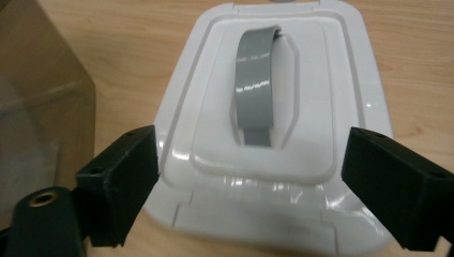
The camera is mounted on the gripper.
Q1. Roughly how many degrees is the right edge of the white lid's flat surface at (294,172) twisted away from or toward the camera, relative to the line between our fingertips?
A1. 8° toward the camera

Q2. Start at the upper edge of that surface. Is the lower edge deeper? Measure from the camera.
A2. No

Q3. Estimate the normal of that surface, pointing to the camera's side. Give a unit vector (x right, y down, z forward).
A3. x=-0.14, y=-0.54, z=-0.83

